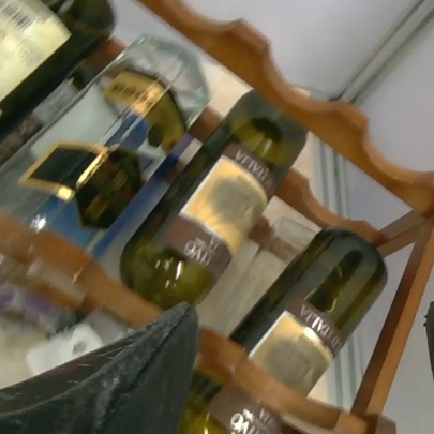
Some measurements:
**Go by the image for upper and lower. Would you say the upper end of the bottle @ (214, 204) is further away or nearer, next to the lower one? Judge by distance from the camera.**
Further away.

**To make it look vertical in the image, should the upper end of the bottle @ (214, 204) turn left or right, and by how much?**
Turn it 35° left.

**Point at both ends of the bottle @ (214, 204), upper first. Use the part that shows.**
(280, 110) and (148, 300)

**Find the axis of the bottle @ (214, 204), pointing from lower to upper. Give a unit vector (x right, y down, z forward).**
x=0.51, y=-0.76, z=0.39

